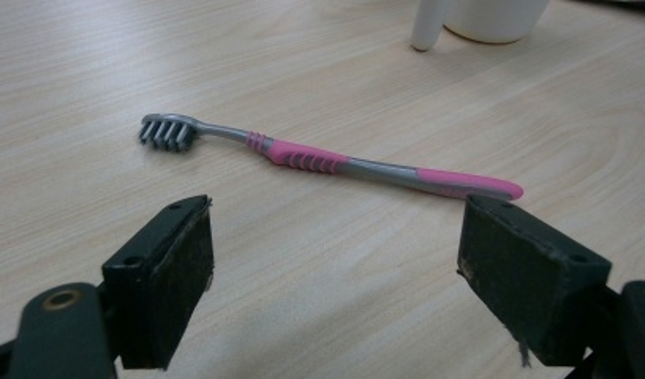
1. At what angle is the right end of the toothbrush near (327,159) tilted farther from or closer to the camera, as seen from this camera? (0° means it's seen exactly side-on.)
7 deg closer
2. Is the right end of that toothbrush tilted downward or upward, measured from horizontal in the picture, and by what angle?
12 deg down
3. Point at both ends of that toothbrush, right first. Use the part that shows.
(519,202) and (141,119)
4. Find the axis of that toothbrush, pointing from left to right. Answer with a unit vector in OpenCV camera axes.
x=0.97, y=0.22, z=-0.09
